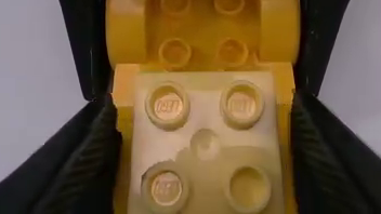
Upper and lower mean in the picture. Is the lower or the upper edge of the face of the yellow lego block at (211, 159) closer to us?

the lower edge

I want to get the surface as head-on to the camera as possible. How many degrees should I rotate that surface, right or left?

turn it right by 1 degree

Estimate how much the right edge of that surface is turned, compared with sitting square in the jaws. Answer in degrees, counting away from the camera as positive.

-1

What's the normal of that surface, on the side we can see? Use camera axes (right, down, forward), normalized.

[-0.06, -0.29, -0.95]

